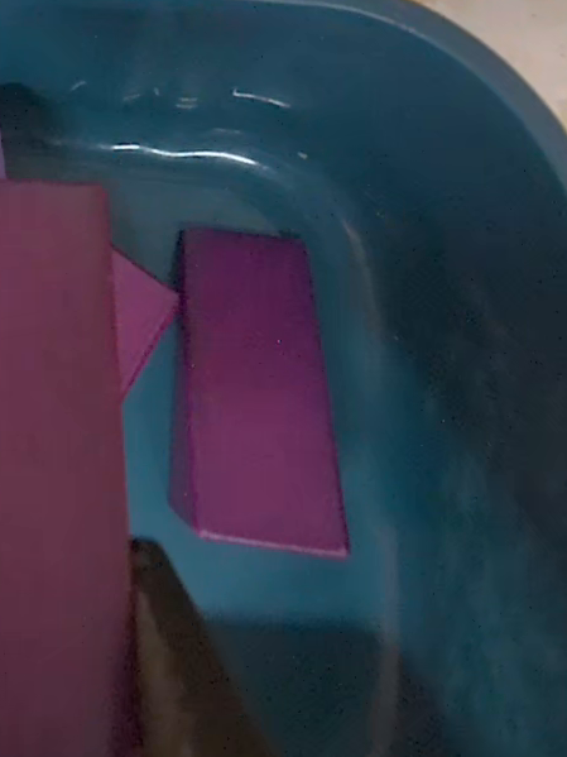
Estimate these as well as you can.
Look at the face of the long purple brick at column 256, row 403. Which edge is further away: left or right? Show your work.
Normal (right, down, forward): (0.30, -0.26, -0.92)
Result: right
